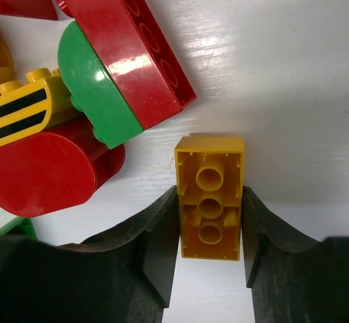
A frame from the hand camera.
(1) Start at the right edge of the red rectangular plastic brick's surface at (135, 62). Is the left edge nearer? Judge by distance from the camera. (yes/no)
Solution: no
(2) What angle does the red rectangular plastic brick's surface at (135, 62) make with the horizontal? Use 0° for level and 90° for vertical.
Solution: 4 degrees
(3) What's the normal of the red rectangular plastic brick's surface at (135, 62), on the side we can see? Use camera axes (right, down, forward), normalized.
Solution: [-0.22, 0.35, -0.91]
